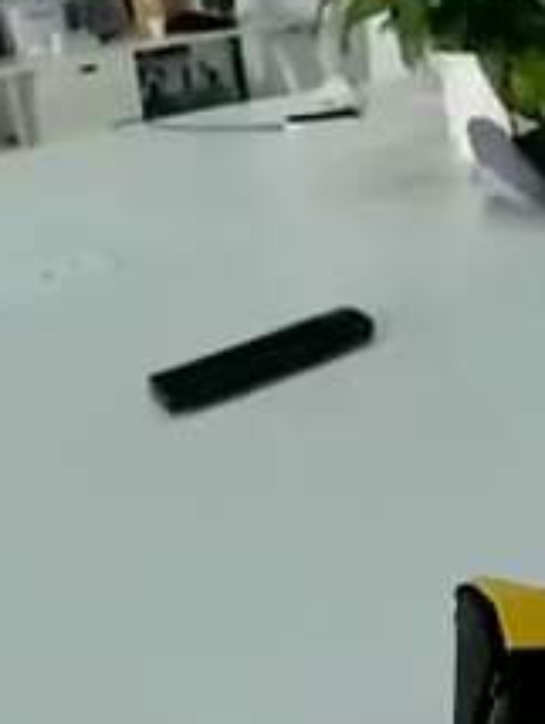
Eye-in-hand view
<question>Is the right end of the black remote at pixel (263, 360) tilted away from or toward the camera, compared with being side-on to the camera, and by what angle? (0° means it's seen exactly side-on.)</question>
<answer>Away from the camera by 24 deg</answer>
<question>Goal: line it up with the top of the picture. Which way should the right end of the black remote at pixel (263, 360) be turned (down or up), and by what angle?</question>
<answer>Turn it down by 21 deg</answer>
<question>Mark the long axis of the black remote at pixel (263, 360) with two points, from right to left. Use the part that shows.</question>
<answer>(370, 317) and (154, 399)</answer>
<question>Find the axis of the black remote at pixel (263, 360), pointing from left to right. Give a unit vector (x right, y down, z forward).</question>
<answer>(0.86, -0.32, 0.40)</answer>
